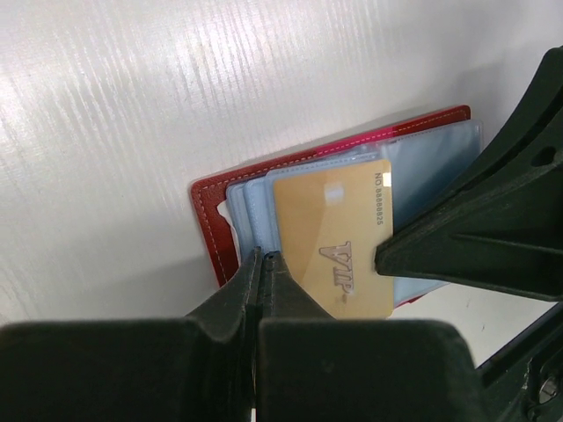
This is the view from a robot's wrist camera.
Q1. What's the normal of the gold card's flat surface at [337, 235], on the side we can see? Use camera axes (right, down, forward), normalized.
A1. [0.29, 0.22, -0.93]

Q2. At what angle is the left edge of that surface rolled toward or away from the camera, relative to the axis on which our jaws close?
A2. 17 deg toward

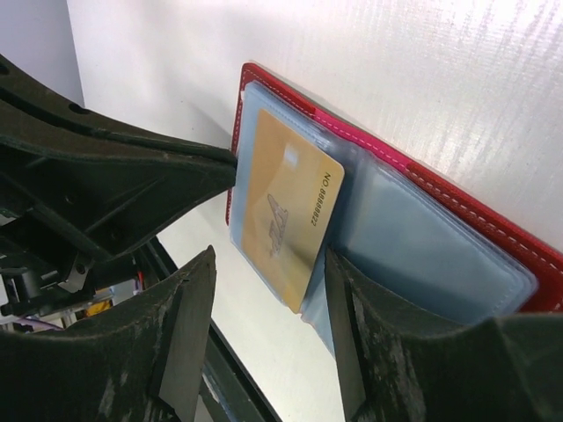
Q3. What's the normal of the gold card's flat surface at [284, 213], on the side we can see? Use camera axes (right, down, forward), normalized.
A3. [-0.80, 0.24, -0.56]

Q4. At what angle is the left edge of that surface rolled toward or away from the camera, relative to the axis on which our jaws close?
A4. 53 deg away

